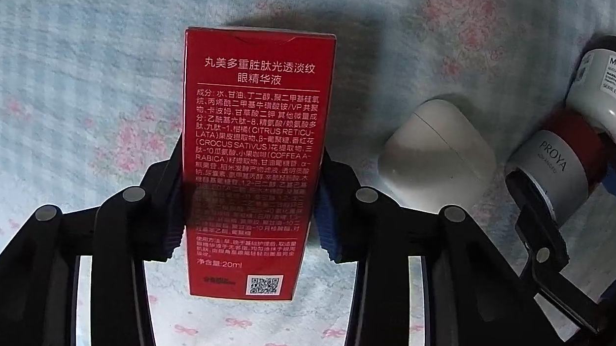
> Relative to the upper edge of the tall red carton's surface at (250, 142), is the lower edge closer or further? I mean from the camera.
Further.
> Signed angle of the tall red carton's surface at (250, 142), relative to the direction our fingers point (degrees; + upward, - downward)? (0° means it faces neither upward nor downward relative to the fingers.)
7
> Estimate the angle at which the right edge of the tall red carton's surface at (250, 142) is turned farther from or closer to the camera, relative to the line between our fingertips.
Closer by 1°.
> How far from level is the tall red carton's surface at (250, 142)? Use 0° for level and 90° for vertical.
10°.
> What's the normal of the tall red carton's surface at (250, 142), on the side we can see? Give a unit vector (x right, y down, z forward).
(0.17, 0.49, -0.85)
